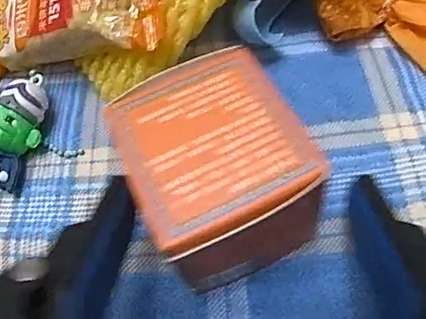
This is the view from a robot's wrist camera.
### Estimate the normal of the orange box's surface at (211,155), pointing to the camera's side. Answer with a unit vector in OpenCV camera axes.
[-0.12, -0.49, -0.86]

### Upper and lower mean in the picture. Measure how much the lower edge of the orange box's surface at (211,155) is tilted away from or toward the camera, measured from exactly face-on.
toward by 30°

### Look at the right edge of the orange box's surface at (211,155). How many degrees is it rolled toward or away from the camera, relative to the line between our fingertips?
toward by 4°

